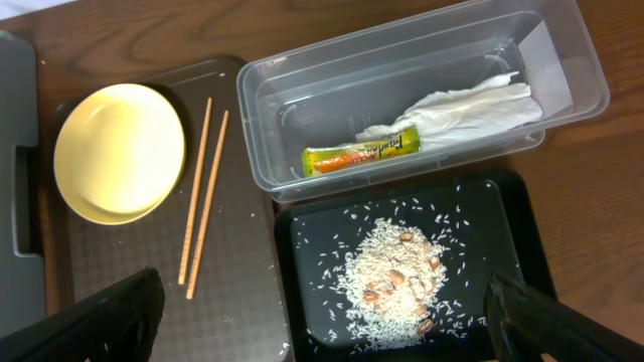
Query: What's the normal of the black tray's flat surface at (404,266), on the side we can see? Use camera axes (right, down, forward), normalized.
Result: [-0.13, -0.15, -0.98]
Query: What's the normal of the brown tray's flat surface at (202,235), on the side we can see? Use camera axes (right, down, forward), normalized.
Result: [-0.13, -0.13, -0.98]
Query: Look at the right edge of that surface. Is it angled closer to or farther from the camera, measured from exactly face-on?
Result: closer to the camera
